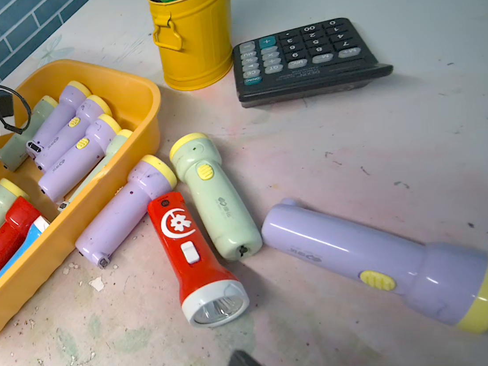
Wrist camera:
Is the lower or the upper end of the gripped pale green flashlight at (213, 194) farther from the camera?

upper

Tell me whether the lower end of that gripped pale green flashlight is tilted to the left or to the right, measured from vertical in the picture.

right

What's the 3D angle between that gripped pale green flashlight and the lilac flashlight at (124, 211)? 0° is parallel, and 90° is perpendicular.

58 degrees

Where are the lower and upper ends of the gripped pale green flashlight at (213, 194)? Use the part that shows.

(246, 257) and (183, 137)

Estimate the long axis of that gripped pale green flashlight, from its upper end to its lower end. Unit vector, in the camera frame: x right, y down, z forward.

(0.44, 0.76, -0.47)

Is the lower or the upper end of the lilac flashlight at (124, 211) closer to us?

lower

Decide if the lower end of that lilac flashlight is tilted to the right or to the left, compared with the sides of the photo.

left

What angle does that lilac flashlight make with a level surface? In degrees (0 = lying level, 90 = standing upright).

7 degrees

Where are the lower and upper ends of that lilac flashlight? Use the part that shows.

(86, 259) and (162, 162)

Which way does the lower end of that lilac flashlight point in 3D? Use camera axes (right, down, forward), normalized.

(-0.52, 0.75, -0.41)

